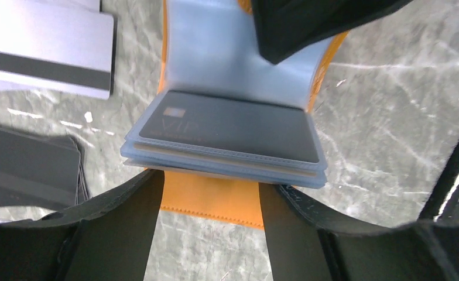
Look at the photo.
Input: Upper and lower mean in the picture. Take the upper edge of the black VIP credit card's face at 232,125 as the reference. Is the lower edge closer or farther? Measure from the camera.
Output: closer
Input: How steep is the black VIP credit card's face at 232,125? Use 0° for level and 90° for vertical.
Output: 70 deg
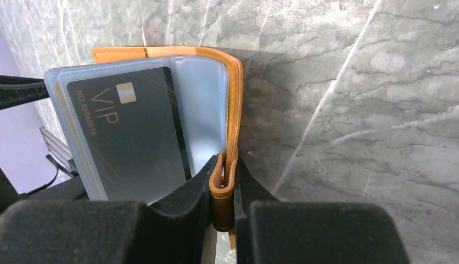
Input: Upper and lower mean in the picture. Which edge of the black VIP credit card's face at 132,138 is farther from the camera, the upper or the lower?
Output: the lower edge
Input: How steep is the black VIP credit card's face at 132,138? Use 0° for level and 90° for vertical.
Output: 71 deg
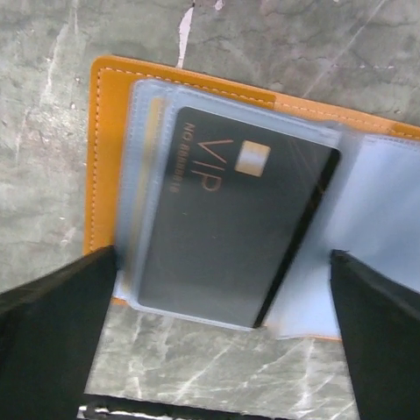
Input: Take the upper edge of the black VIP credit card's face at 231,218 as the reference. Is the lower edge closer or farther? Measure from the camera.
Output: farther
